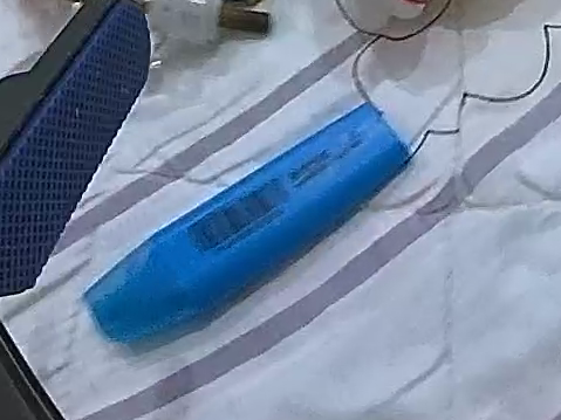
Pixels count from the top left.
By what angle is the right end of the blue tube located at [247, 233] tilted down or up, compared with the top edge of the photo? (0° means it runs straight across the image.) 34 deg up
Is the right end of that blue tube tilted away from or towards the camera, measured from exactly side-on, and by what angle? 6 deg towards
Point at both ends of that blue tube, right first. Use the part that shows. [392, 127] and [99, 327]
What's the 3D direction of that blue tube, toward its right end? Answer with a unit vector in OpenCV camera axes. (0.80, -0.60, -0.05)
